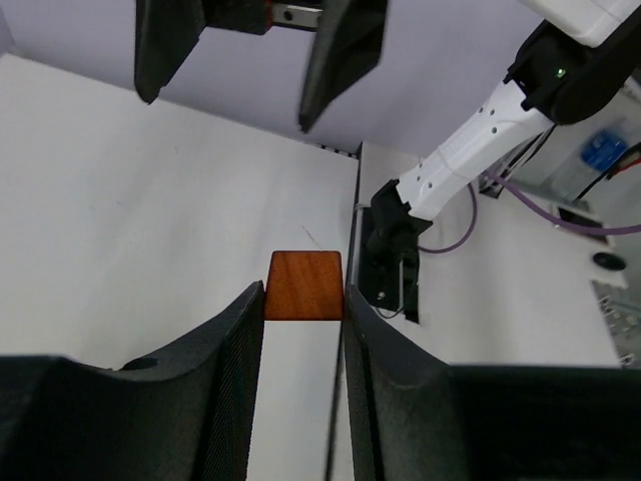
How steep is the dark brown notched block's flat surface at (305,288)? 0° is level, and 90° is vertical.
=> 24 deg
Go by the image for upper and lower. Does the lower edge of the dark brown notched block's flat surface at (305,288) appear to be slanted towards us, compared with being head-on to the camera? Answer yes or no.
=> yes
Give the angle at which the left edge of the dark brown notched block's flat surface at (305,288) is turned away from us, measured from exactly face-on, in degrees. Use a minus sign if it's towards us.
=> 0
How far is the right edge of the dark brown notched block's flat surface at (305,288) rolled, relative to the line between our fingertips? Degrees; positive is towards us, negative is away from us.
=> -1
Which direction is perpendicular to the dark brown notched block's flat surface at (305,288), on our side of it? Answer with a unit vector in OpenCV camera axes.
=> x=0.03, y=-0.83, z=-0.55
